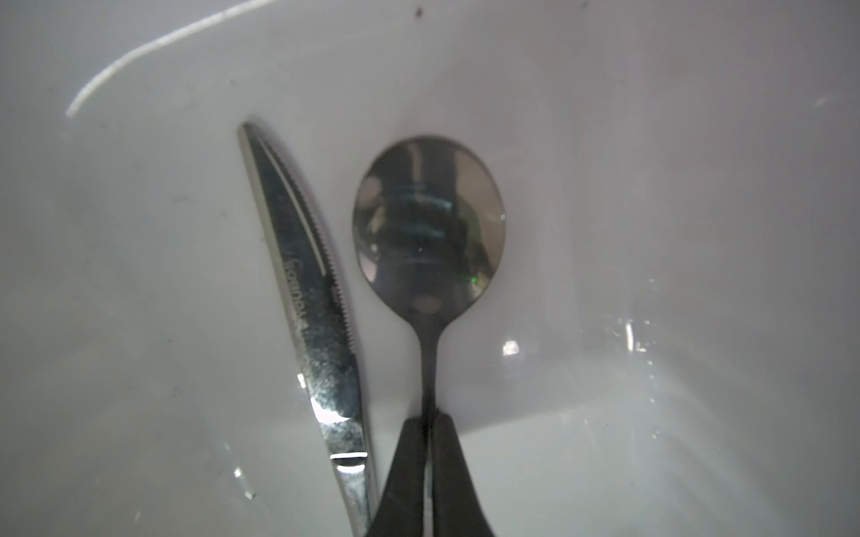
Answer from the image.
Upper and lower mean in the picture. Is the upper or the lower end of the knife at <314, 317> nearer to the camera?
Upper
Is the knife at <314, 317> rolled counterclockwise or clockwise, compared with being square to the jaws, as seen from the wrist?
CCW
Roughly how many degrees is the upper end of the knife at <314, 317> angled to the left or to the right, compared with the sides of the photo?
15 degrees left
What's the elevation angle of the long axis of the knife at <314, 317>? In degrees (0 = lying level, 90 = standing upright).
2 degrees
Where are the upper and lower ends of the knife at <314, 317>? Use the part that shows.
<262, 121> and <370, 530>
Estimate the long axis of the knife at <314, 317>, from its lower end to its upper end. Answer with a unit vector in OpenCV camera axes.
(-0.14, -0.94, -0.32)
